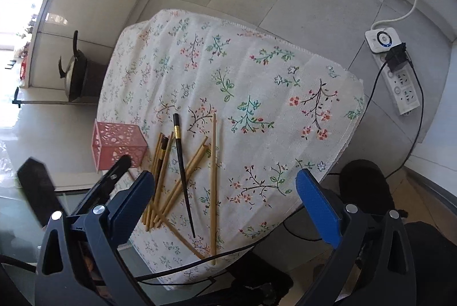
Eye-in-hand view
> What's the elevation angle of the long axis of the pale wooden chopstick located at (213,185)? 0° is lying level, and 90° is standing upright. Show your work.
Ends: upper (214,113); lower (213,256)
Axis, lower to upper (right, down, forward): [0.02, -0.99, -0.12]
Up: [-0.55, 0.10, -0.83]
Result: 0 degrees
